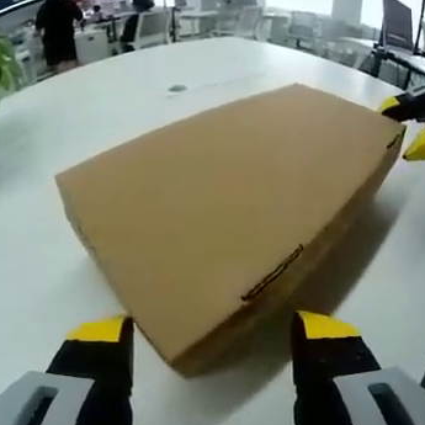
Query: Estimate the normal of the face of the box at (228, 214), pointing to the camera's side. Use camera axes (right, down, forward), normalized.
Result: x=-0.02, y=-0.67, z=-0.75
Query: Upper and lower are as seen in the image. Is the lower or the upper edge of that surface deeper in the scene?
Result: upper
